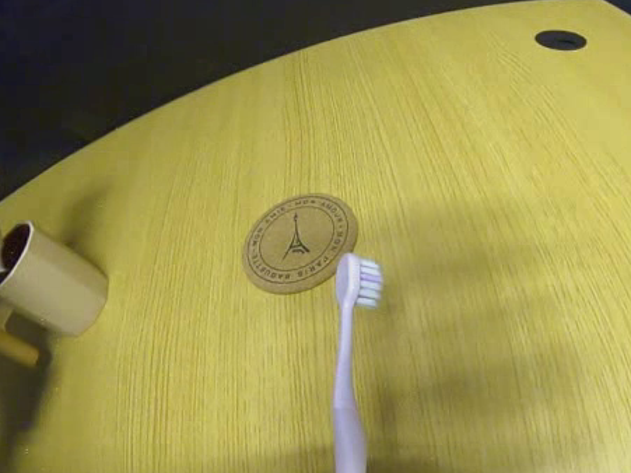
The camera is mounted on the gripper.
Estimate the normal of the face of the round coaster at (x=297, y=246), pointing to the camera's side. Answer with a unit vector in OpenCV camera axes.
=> (-0.36, -0.58, -0.73)
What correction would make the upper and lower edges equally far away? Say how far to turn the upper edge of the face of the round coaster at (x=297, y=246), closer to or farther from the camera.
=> Turn it closer to the camera by 38°
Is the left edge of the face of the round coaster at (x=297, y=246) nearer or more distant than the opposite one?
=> More distant
